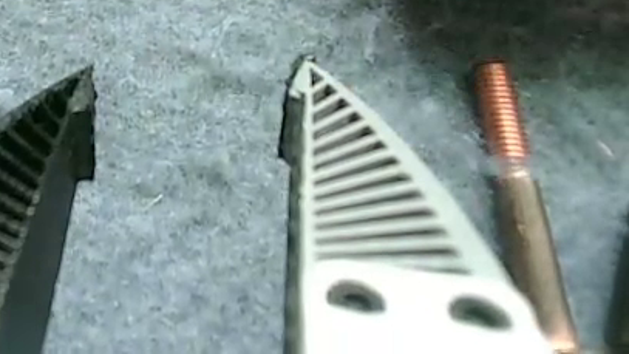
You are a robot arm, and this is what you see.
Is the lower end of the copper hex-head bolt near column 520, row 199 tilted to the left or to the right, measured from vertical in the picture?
To the right
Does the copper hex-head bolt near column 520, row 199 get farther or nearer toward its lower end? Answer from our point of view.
Nearer
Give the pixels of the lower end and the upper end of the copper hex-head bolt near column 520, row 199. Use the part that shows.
column 553, row 353 and column 488, row 61
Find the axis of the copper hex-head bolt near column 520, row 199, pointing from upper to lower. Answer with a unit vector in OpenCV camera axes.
[0.06, 0.97, -0.23]
